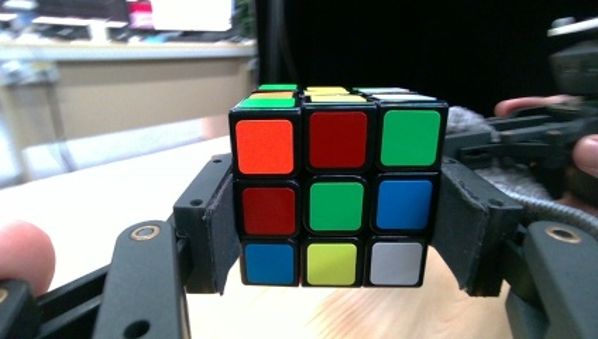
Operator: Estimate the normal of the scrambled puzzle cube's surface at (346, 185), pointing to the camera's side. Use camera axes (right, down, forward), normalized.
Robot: x=-0.04, y=0.29, z=-0.96
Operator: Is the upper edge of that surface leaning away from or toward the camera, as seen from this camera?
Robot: toward the camera
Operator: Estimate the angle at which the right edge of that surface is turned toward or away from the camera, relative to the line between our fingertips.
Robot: toward the camera by 2°
